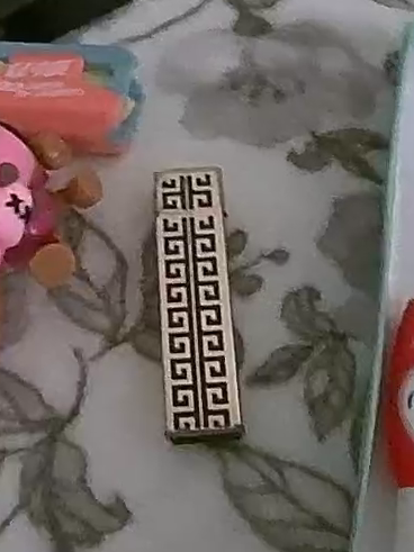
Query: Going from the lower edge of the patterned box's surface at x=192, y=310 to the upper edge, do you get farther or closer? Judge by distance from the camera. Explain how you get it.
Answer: Normal (right, down, forward): [-0.02, -0.39, -0.92]
Result: farther
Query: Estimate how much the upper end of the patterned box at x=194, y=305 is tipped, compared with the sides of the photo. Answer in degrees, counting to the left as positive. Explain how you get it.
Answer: Ends: upper x=182, y=168; lower x=206, y=442
Result: 5
